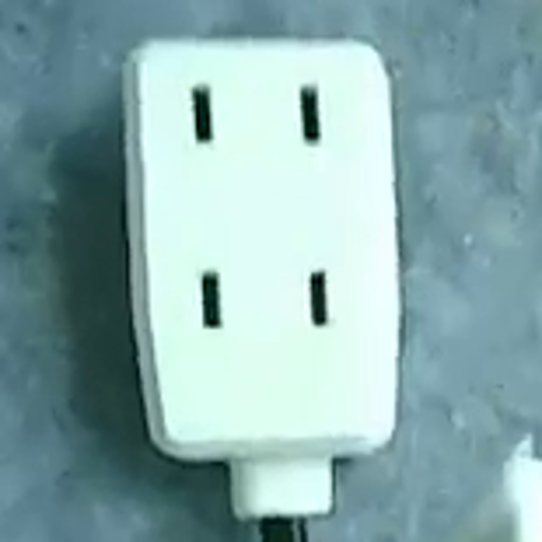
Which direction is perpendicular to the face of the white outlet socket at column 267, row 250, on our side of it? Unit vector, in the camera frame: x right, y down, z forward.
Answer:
(-0.06, -0.13, -0.99)
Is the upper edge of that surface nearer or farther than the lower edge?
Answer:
Farther.
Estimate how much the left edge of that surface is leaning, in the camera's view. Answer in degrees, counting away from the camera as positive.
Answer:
3
